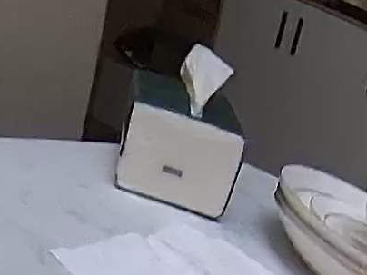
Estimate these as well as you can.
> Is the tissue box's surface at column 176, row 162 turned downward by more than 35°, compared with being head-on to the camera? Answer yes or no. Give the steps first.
Normal (right, down, forward): x=0.03, y=0.27, z=-0.96
Result: No.
